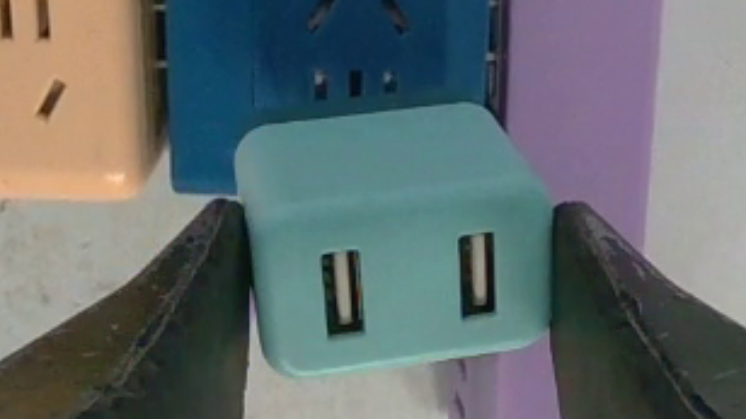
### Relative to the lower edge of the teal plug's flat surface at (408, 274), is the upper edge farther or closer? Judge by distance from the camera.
Closer.

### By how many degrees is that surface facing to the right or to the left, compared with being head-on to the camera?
Right by 8 deg.

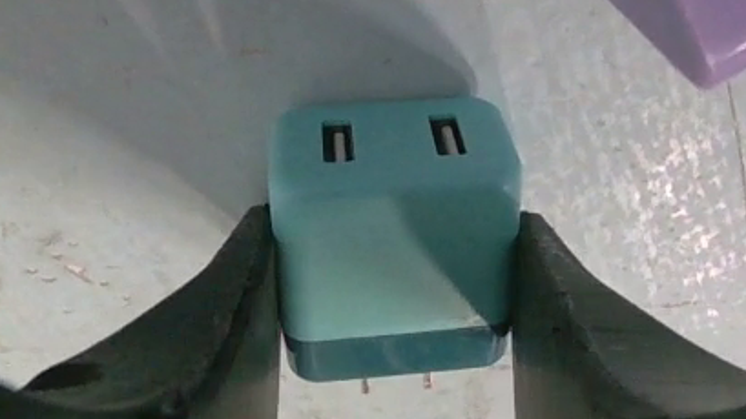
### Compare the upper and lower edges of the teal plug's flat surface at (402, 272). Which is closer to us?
Upper.

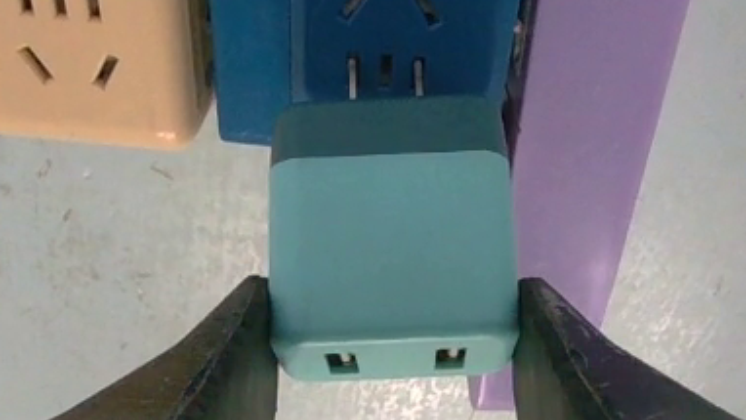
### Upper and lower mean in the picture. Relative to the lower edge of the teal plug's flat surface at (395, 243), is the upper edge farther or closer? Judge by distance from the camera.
Farther.

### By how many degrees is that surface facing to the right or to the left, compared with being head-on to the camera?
Left by 1 deg.

